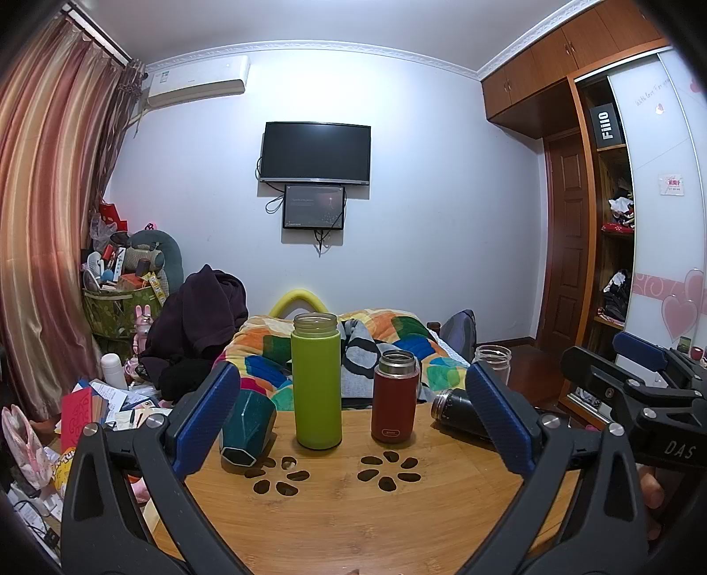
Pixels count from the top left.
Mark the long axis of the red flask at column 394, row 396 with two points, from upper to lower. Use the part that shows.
column 398, row 349 and column 390, row 443
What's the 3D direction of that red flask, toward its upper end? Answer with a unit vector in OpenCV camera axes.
(0.03, -1.00, -0.02)
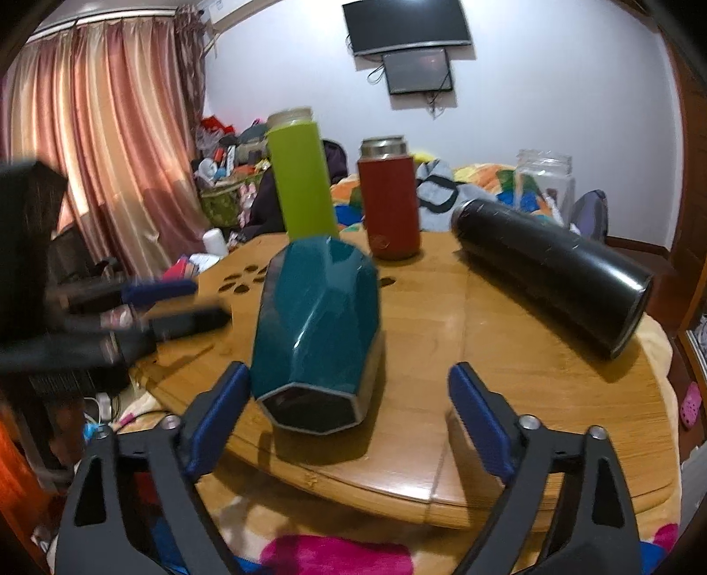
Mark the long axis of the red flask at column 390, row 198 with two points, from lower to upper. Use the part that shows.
column 396, row 259 and column 382, row 137
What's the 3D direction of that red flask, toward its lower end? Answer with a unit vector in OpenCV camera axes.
(0.14, 0.88, 0.45)
